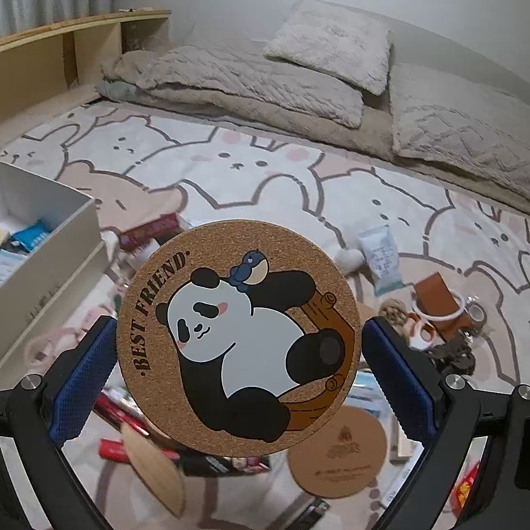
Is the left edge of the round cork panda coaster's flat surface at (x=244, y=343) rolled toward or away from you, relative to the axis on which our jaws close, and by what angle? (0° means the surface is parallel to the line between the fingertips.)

3° toward

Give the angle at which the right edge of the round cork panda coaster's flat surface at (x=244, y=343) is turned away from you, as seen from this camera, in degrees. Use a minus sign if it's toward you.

3

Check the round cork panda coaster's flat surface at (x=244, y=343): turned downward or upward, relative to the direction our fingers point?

Up

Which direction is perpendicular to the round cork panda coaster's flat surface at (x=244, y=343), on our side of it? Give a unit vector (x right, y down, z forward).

[0.12, -0.21, -0.97]

